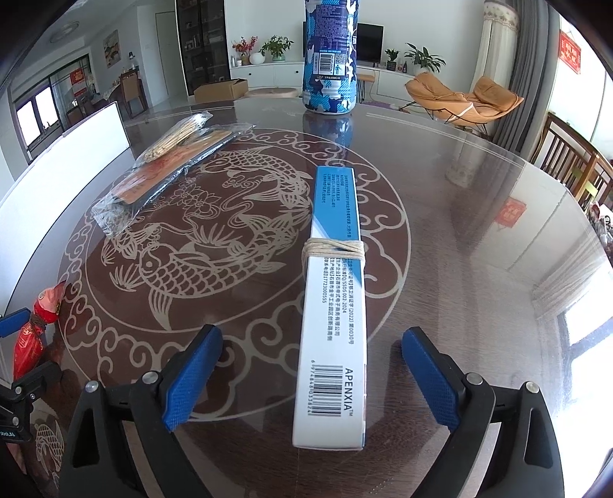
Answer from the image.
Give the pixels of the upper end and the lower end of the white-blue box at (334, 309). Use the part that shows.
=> (335, 165) and (327, 450)
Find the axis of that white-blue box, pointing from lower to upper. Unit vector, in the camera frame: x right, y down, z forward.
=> x=0.08, y=-0.78, z=0.62
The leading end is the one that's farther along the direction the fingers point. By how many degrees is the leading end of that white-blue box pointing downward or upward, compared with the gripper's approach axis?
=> 40° upward.
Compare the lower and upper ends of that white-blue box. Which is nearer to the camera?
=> The lower end.
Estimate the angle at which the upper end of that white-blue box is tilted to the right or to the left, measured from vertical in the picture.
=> 2° to the right.
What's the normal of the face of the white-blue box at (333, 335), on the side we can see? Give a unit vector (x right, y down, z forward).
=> x=-0.01, y=-0.62, z=-0.78
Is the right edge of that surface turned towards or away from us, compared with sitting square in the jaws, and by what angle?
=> 0°.
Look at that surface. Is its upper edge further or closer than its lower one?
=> Further.
